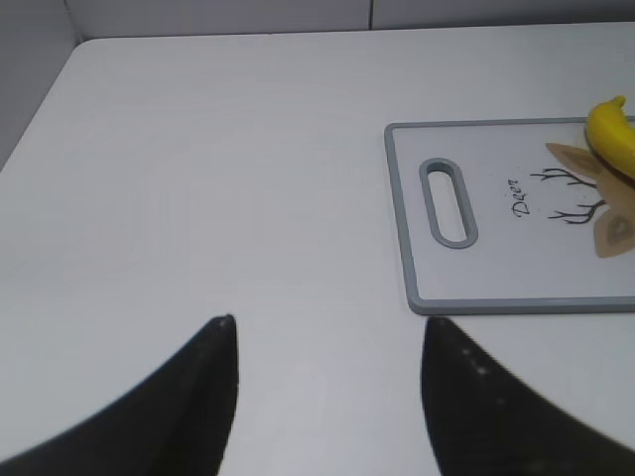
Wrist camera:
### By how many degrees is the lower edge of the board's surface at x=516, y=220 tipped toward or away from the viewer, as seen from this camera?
42 degrees toward

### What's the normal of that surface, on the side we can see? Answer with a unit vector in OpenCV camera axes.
(-0.04, -0.62, -0.78)

